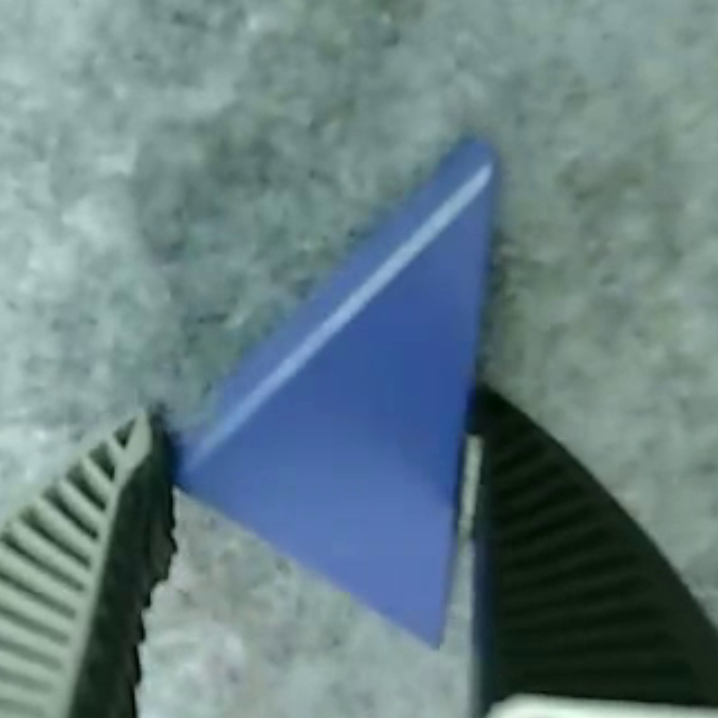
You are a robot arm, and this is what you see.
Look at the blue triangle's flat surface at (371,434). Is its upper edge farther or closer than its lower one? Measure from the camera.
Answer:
Closer
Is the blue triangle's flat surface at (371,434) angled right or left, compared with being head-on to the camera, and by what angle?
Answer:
Right by 6 deg
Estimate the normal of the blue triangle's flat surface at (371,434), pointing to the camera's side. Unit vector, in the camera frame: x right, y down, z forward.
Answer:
x=0.08, y=0.50, z=-0.86
